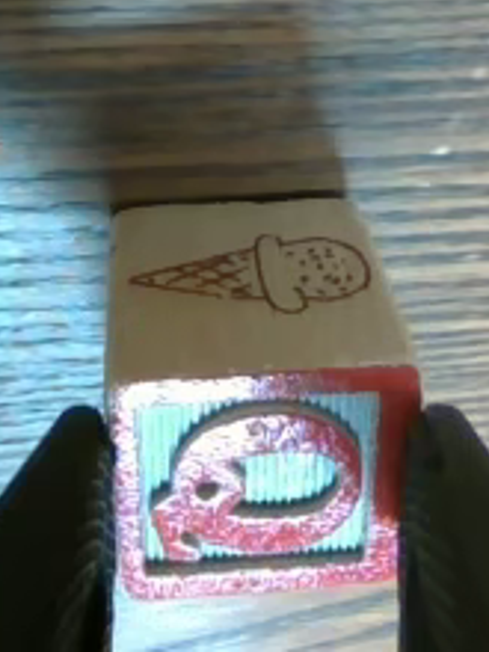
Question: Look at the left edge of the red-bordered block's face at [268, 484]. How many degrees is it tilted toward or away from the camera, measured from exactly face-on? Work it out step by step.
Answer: Normal (right, down, forward): x=0.11, y=0.46, z=-0.88
Result: 9° toward the camera

